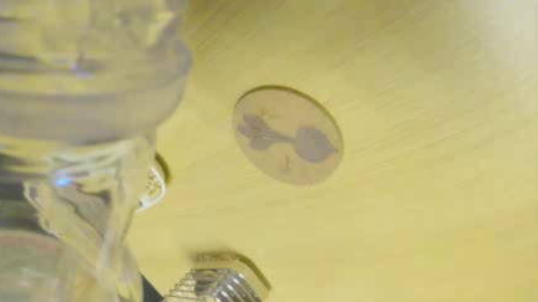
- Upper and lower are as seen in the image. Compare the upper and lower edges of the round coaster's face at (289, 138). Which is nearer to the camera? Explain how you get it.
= Normal (right, down, forward): x=-0.45, y=0.62, z=-0.64
Result: the upper edge
